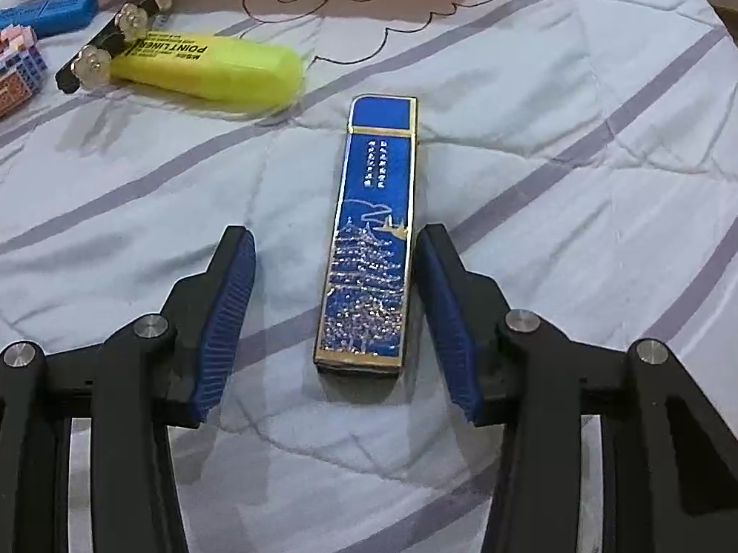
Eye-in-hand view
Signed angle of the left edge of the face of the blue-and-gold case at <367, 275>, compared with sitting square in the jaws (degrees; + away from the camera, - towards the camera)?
6

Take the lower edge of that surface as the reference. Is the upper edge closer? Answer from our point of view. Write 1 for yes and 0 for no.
0

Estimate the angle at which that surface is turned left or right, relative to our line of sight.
2° left

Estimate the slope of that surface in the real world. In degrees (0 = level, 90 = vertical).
2°

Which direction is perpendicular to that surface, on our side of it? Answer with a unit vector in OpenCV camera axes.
(-0.03, -0.34, -0.94)

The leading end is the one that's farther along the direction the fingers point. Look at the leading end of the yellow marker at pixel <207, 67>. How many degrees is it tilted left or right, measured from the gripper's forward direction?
70° left

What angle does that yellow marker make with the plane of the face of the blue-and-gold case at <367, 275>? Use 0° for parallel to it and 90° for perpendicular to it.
0°

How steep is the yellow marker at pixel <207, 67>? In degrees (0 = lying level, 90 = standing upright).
1°

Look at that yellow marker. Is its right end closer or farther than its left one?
closer

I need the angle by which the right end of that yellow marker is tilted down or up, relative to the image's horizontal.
10° down

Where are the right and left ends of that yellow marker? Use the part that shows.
<301, 85> and <113, 51>

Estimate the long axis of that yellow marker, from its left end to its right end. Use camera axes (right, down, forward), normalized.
(0.95, 0.28, -0.14)

